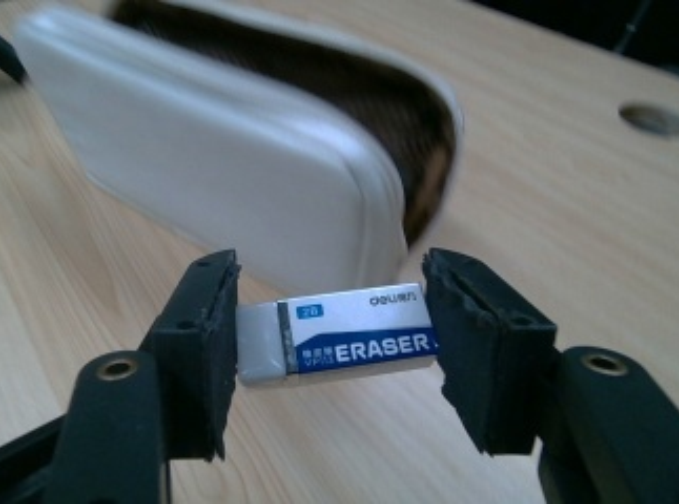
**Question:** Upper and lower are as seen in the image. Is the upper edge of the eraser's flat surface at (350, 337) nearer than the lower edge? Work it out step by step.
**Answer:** Normal (right, down, forward): [0.13, -0.42, -0.90]
Result: no

